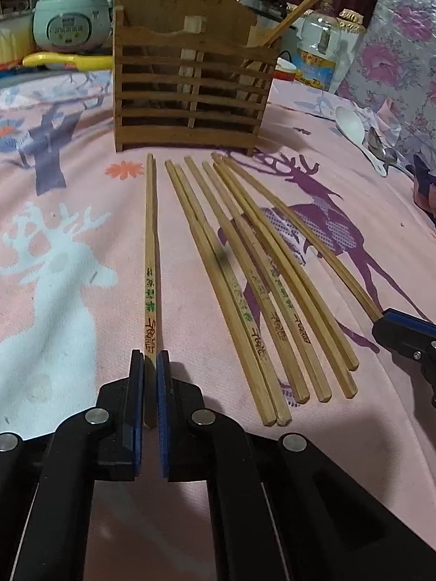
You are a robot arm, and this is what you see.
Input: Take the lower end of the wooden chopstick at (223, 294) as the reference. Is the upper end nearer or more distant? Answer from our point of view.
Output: more distant
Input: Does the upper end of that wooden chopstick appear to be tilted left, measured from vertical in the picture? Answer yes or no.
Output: yes
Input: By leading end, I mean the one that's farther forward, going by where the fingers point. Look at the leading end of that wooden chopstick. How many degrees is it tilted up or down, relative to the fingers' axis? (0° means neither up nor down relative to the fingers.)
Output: up by 39°
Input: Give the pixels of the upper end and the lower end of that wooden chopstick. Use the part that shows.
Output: (164, 161) and (271, 430)
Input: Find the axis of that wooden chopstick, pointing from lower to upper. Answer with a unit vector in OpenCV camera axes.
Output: (-0.32, -0.80, 0.50)
